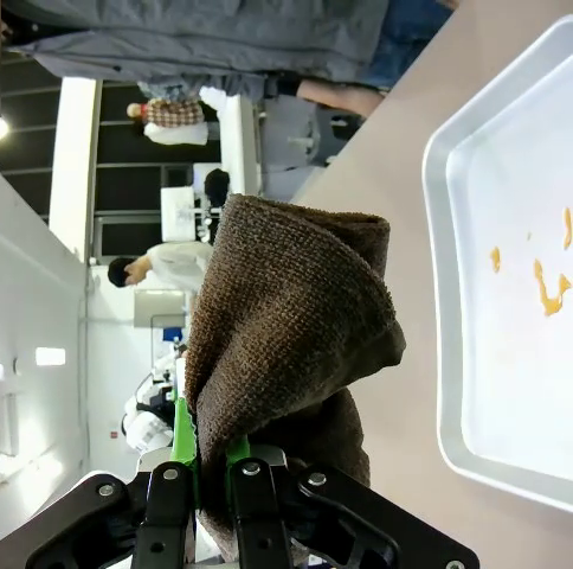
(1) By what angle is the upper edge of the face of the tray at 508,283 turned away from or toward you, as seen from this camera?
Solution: 0°
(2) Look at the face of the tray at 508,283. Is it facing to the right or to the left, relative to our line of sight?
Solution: to the left
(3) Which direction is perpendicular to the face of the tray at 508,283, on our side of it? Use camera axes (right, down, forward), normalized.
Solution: [-0.96, 0.00, -0.27]
